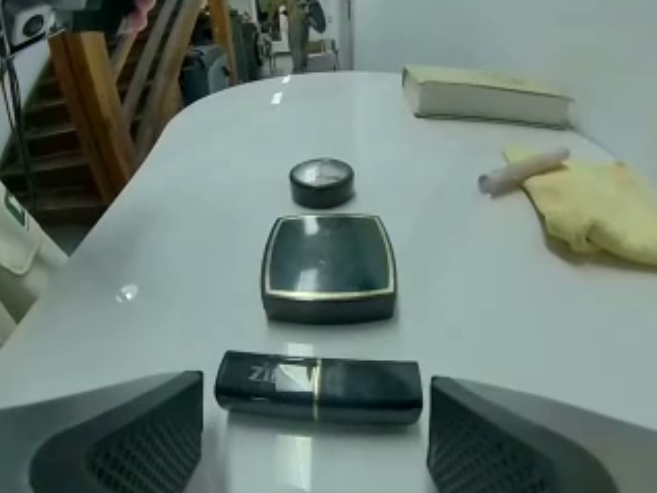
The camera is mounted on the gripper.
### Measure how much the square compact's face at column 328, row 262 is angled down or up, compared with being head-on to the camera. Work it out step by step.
Normal (right, down, forward): (-0.03, -0.75, -0.66)
Result: 46° up.

